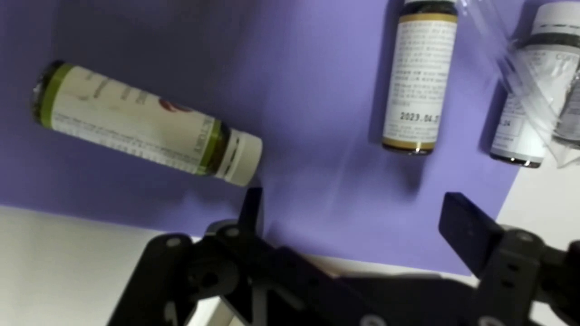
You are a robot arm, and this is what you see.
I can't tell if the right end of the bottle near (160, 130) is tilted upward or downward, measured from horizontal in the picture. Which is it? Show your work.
Ends: right (257, 164); left (35, 87)
Result: Downward
